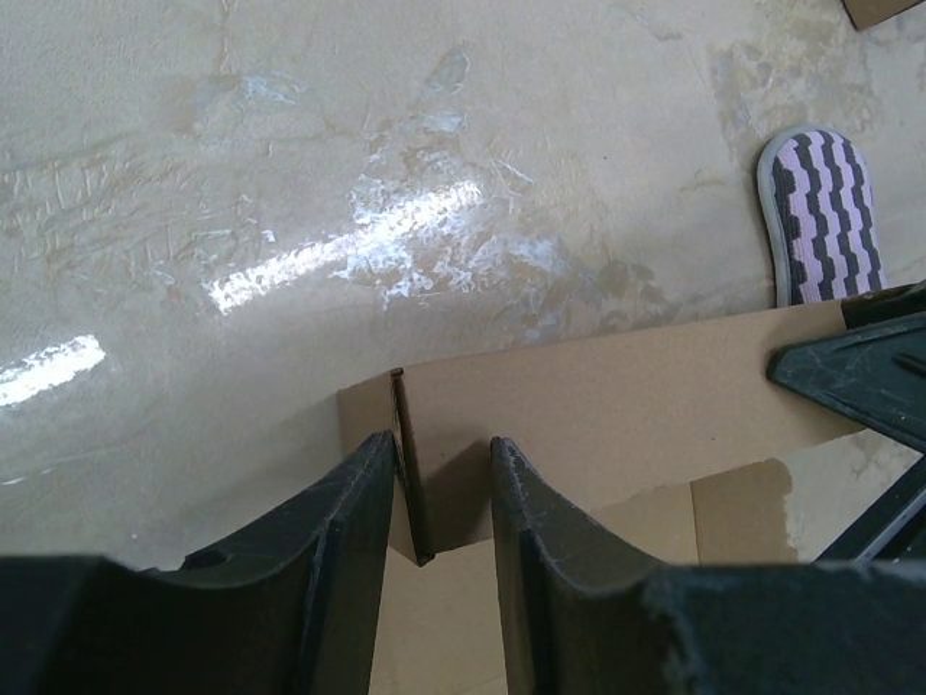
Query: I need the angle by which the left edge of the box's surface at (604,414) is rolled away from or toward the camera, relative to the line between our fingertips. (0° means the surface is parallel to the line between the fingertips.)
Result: 21 degrees toward the camera.
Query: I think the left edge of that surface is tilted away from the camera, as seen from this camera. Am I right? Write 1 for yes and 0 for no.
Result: 0
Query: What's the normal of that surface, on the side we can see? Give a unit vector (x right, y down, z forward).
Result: x=0.36, y=-0.08, z=-0.93
